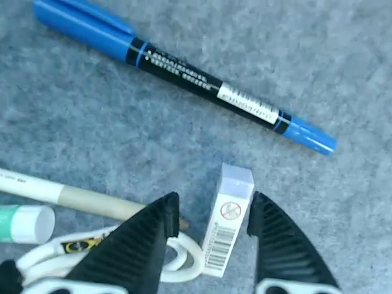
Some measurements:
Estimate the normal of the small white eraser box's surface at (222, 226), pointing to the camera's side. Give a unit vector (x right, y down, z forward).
x=-0.04, y=0.38, z=-0.92
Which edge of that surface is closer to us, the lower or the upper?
the upper edge
